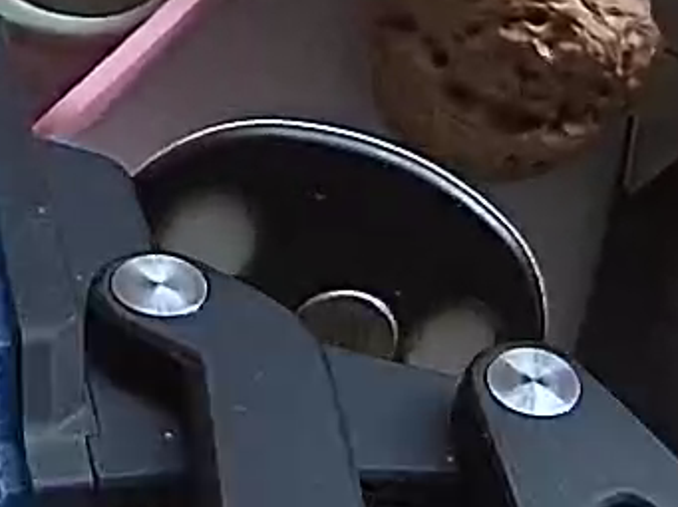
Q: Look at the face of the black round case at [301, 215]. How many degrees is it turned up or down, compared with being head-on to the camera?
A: 6° down
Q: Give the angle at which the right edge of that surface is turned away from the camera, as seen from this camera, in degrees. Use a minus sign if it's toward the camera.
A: 3
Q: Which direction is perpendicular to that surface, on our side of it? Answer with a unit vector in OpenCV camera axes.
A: (0.09, 0.14, -0.99)
